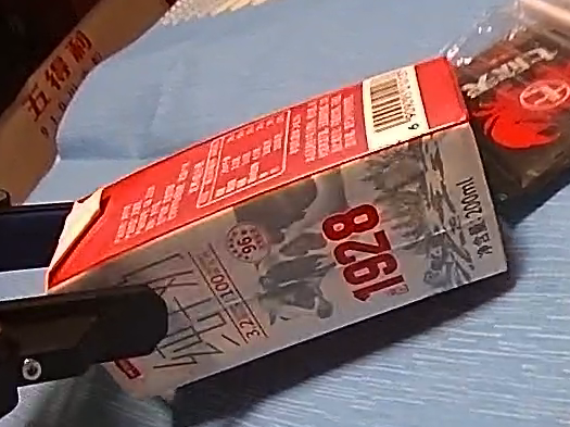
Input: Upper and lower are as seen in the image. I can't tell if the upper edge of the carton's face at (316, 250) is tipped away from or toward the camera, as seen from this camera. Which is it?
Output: toward the camera
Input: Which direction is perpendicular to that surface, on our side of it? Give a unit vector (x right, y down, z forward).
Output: (-0.07, 0.53, -0.85)
